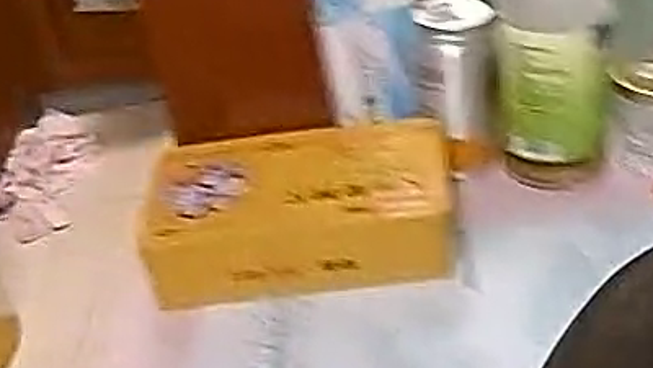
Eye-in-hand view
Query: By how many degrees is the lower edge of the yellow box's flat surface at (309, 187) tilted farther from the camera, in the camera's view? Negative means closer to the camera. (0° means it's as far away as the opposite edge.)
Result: -54
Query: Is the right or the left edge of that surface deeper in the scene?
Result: left
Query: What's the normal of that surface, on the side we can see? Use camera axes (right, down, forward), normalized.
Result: [-0.13, -0.80, -0.59]
